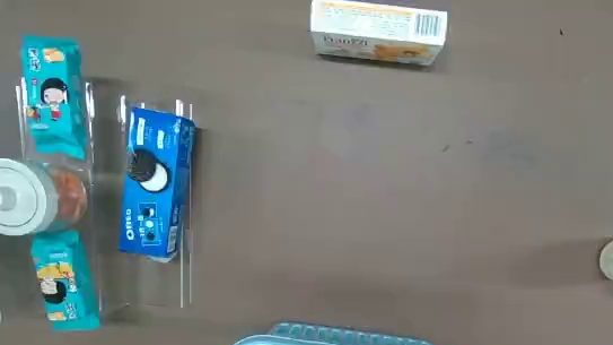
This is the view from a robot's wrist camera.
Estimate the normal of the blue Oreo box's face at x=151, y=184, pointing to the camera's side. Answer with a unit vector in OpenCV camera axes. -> (-0.10, -0.04, -0.99)
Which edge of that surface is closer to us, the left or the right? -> the right edge
